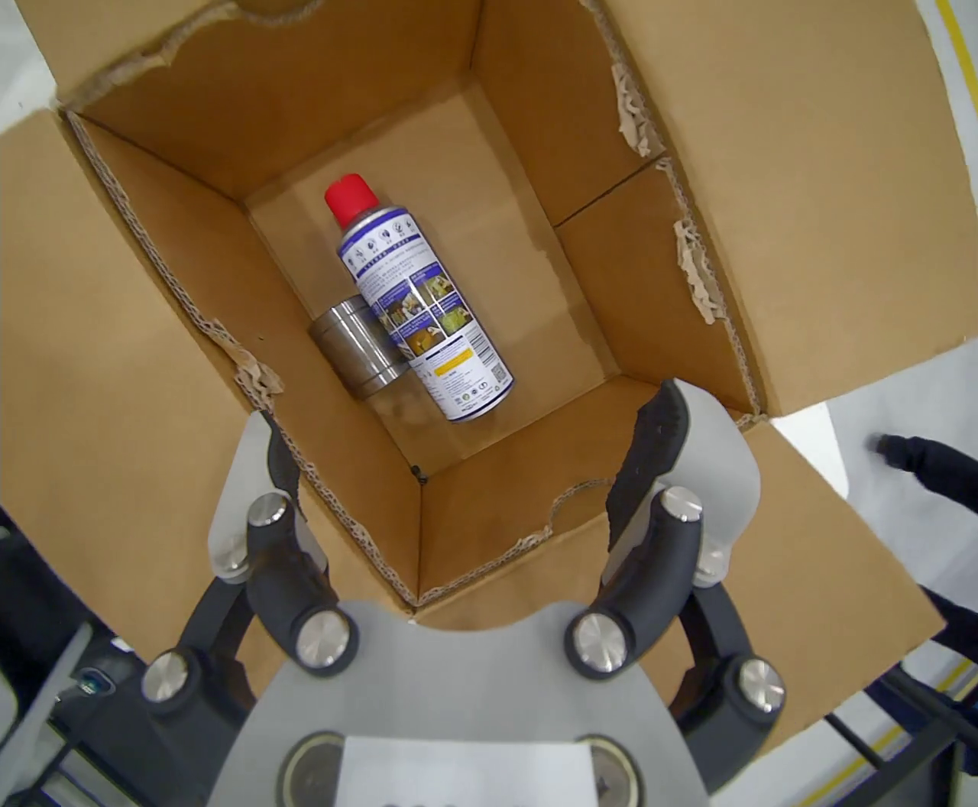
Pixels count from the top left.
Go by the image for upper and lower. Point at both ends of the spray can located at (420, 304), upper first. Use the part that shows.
(338, 180) and (489, 410)
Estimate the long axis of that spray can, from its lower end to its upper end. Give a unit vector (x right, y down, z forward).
x=-0.53, y=-0.81, z=-0.24
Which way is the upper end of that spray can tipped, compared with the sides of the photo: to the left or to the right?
To the left
